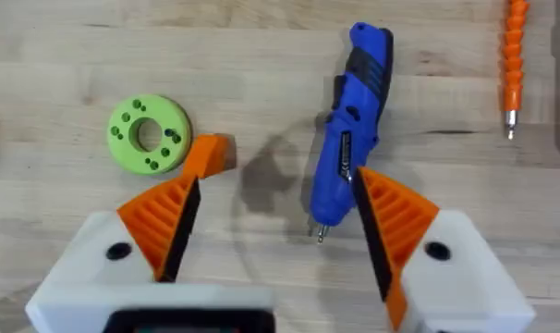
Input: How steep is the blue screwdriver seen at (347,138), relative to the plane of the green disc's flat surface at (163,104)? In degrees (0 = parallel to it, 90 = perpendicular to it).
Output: 3 degrees
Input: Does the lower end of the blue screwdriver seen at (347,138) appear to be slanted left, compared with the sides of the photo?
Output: yep
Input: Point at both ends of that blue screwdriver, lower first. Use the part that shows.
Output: (315,241) and (382,26)
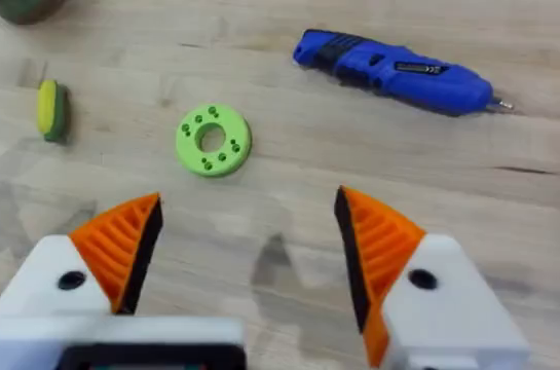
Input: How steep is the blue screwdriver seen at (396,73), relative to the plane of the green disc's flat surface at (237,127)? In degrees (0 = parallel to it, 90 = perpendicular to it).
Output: 1 degree
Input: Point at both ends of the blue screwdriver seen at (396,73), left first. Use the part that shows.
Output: (297,42) and (512,109)
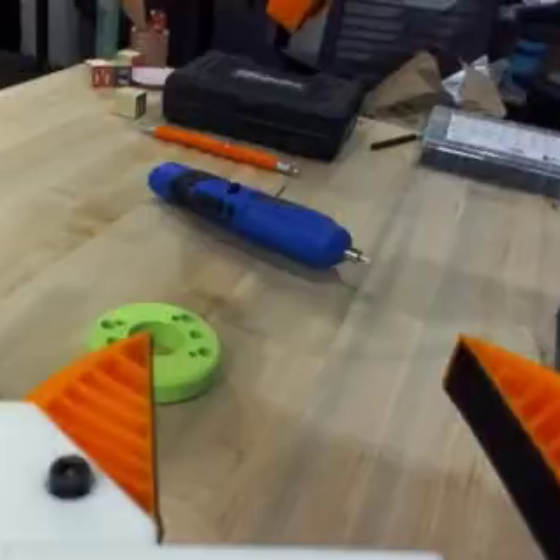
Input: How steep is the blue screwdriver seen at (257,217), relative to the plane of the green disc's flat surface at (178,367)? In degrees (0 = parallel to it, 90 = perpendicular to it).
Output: 3 degrees
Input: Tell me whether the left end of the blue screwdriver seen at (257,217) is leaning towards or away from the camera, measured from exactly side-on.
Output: away
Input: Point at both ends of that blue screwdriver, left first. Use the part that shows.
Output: (149,173) and (368,262)
